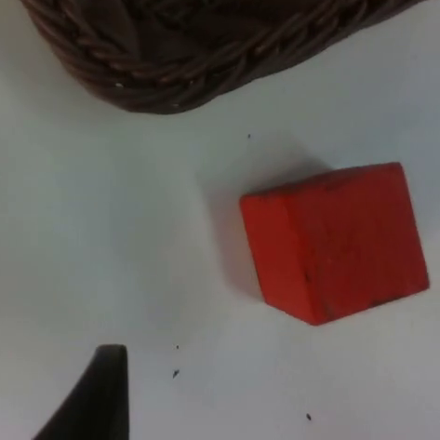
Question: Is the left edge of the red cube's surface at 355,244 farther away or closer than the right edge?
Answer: Closer

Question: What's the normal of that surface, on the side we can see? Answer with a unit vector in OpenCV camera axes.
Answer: x=0.29, y=-0.02, z=-0.96

